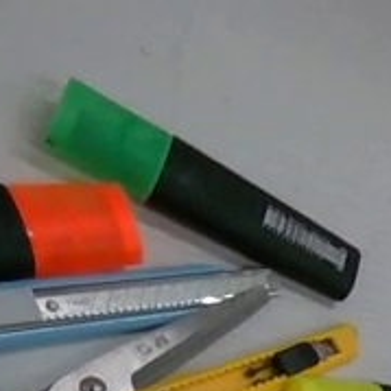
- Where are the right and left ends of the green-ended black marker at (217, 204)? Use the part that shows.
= (355, 281) and (54, 113)
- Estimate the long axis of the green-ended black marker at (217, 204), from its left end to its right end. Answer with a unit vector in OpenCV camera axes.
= x=0.88, y=0.45, z=0.15
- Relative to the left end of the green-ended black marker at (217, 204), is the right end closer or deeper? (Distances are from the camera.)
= deeper
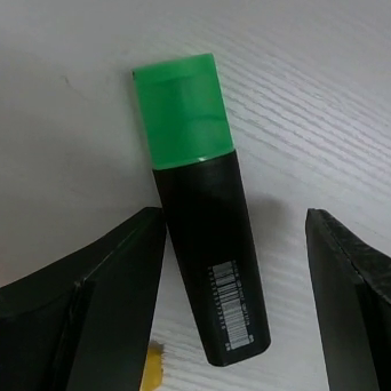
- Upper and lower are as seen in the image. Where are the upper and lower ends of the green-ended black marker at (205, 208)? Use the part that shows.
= (172, 60) and (241, 361)
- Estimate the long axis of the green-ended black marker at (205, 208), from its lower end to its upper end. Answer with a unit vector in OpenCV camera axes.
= x=-0.22, y=-0.95, z=-0.21
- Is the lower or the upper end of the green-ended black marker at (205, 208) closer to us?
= the upper end
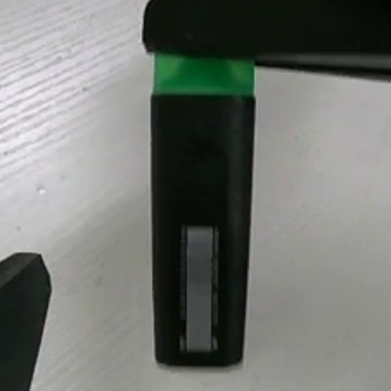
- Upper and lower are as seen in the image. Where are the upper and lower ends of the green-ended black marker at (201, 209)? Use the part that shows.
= (206, 55) and (196, 366)
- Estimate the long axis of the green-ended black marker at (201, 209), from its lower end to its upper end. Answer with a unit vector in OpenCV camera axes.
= x=0.03, y=-0.99, z=-0.12
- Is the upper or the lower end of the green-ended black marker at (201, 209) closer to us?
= the upper end
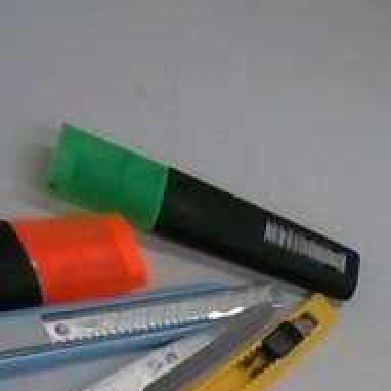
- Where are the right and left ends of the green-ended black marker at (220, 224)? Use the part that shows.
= (358, 279) and (53, 157)
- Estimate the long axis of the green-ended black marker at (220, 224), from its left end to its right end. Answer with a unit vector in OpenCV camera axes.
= x=0.93, y=0.34, z=0.13
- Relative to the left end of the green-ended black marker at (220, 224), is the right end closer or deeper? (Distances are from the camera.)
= deeper
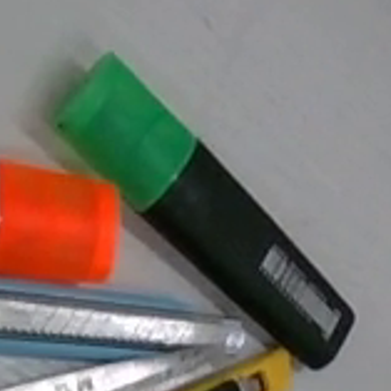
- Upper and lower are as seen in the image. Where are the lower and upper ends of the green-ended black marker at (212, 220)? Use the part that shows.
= (340, 350) and (77, 83)
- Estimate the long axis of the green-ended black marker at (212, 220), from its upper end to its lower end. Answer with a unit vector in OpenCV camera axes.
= x=0.67, y=0.67, z=0.31
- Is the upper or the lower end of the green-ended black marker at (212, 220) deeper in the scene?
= the lower end
